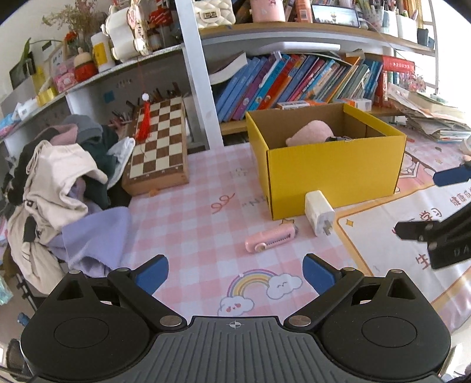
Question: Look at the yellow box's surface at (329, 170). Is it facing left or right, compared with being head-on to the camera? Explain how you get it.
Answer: Normal (right, down, forward): x=0.09, y=0.57, z=-0.82
Result: right

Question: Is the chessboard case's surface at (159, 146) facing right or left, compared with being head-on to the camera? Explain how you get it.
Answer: Normal (right, down, forward): x=-0.09, y=-0.49, z=-0.86
Result: left

